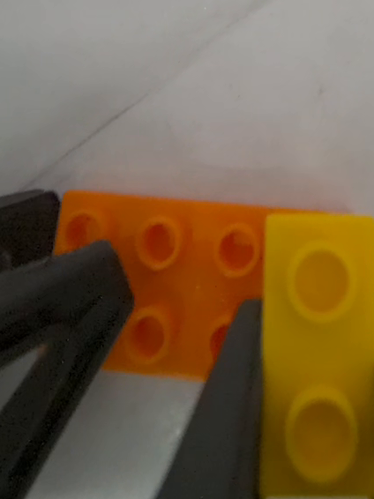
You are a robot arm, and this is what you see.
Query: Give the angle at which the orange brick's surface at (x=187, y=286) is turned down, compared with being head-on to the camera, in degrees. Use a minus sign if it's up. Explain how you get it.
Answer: Normal (right, down, forward): (-0.27, 0.03, -0.96)
Result: 5
